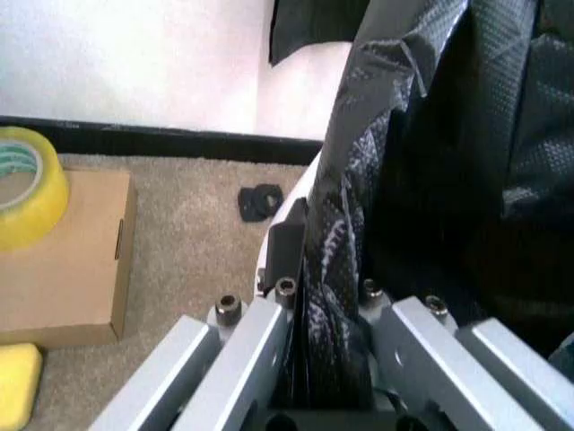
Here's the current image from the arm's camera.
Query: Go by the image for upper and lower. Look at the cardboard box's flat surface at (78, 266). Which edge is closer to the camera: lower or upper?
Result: Lower.
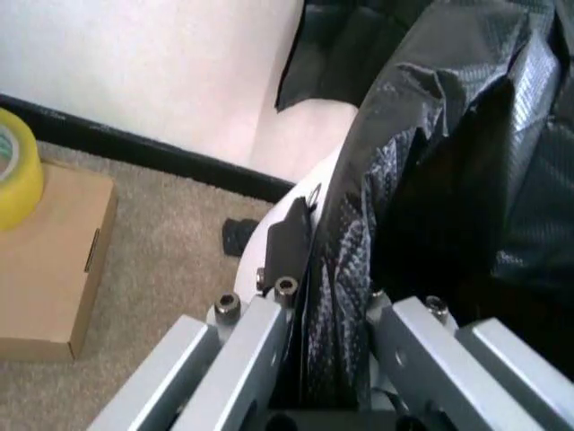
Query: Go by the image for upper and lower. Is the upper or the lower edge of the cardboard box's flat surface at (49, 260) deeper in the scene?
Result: Upper.
